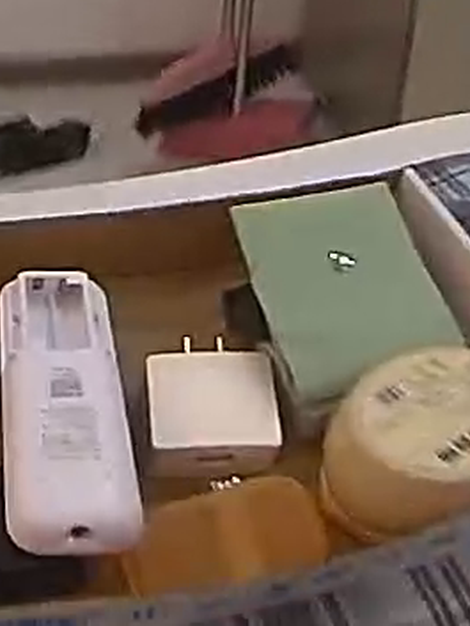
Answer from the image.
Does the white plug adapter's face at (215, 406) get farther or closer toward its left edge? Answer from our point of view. closer
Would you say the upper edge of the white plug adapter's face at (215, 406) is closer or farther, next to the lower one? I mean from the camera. farther
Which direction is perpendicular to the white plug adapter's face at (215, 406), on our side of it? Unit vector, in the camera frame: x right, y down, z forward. (0.11, -0.69, -0.72)
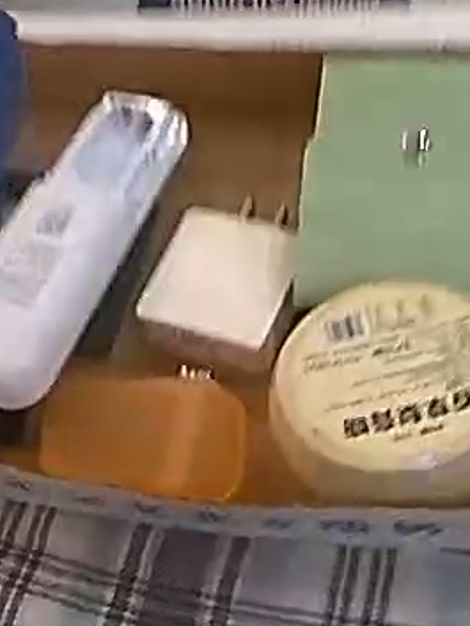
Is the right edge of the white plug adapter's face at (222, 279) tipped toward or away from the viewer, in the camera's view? toward
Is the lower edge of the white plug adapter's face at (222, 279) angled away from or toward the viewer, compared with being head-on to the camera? toward
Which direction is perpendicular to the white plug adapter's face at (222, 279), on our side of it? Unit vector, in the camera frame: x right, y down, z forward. (-0.16, -0.54, -0.83)
